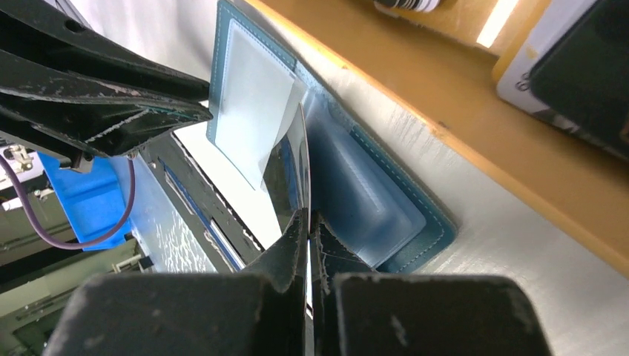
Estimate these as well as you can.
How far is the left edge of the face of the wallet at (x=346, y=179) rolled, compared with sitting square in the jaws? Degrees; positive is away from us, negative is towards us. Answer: 45
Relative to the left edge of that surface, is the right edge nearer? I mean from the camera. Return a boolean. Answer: true
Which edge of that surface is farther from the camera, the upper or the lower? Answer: lower
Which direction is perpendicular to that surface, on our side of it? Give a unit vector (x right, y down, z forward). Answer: x=-0.71, y=0.26, z=-0.66
